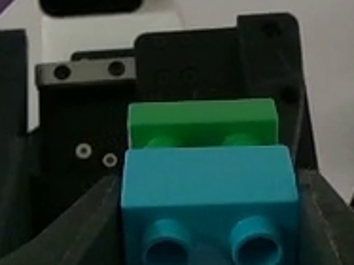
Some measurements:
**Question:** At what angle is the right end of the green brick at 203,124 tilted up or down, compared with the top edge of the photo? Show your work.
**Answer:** Ends: right 278,120; left 128,127
Result: Up by 3 deg.

